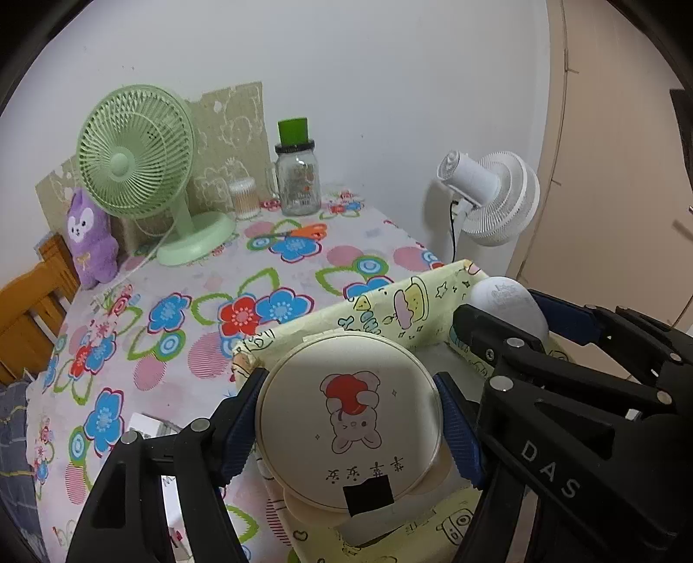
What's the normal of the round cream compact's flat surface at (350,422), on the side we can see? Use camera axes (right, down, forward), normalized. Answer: (0.10, -0.50, -0.86)
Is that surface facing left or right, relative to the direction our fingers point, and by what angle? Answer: 7 degrees right
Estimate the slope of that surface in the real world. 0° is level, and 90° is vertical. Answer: 22 degrees
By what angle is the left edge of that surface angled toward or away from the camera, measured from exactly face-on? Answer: 7 degrees toward
